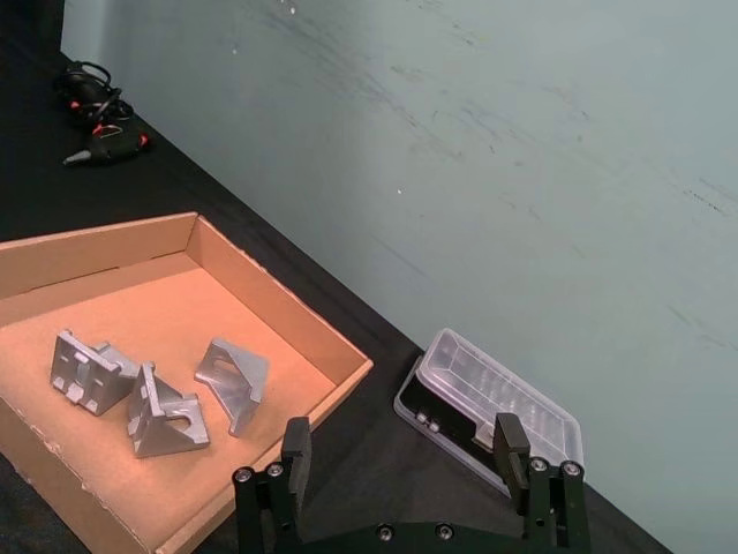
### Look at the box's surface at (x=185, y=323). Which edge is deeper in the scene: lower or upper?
Upper.

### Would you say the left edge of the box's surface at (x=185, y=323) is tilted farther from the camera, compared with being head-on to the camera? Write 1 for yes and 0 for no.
0

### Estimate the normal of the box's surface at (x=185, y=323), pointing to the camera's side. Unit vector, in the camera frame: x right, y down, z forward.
[0.49, -0.75, -0.44]

